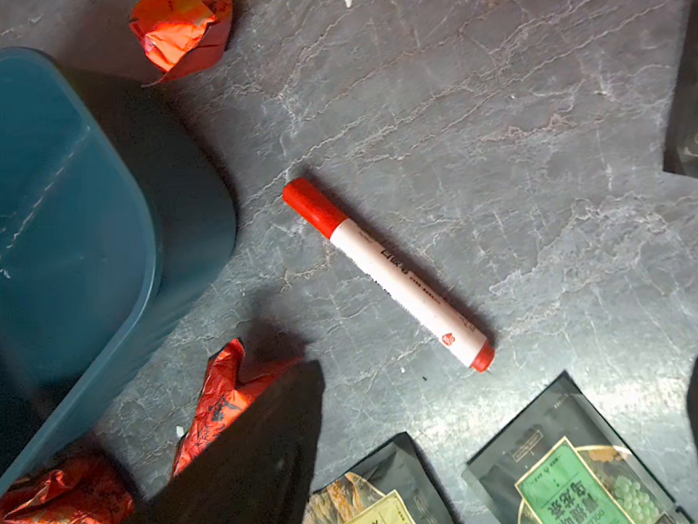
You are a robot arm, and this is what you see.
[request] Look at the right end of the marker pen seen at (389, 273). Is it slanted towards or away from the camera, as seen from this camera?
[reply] towards the camera
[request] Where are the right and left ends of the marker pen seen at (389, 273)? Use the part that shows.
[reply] (489, 364) and (289, 183)
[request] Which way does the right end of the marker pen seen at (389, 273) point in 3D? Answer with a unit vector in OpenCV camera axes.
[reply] (0.72, 0.63, -0.28)
